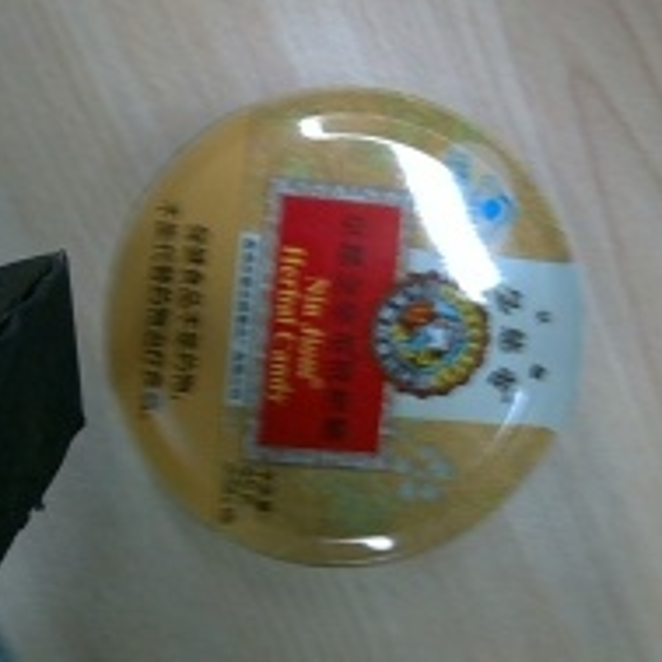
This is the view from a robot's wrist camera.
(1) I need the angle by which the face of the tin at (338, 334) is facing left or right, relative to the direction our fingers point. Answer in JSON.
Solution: {"direction": "right", "degrees": 6}
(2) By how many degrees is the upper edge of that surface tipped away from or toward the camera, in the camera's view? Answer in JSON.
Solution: {"direction": "toward", "degrees": 7}
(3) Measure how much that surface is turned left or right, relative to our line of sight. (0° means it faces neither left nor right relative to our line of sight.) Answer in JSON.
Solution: {"direction": "right", "degrees": 7}
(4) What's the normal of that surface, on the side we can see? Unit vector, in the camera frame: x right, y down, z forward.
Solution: (0.12, 0.12, -0.99)
